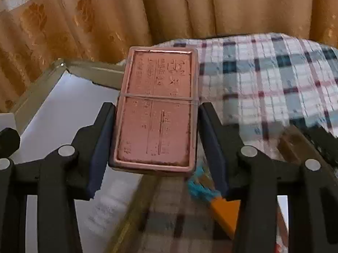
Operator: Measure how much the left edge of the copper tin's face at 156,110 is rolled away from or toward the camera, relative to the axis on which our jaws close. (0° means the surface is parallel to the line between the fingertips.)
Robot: 6 degrees away from the camera
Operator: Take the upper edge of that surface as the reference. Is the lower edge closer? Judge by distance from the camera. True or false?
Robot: True
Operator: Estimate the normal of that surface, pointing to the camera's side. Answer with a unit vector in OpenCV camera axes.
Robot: [-0.05, -0.30, -0.95]
